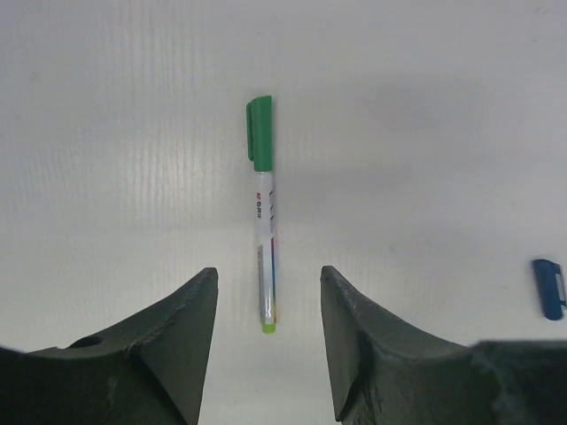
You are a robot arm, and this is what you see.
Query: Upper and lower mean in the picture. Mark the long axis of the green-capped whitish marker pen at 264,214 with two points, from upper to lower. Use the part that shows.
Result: 259,96 and 269,332
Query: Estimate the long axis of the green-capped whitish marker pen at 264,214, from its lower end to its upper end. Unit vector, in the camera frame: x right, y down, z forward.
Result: [-0.03, -0.97, -0.22]
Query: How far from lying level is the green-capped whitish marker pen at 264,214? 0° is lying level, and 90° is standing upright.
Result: 2°
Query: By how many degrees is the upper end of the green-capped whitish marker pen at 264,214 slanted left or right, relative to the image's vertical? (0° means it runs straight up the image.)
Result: Left by 2°
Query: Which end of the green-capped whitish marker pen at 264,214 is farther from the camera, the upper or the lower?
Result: Lower
